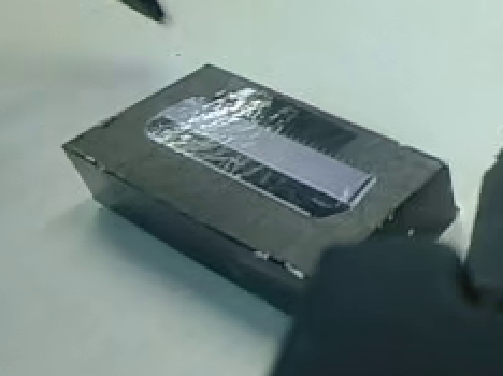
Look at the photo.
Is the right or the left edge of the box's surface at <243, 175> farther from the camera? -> The left edge
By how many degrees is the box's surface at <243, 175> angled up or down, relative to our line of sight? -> Up by 49 degrees
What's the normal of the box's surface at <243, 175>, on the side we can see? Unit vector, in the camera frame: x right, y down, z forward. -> [-0.29, -0.71, -0.64]
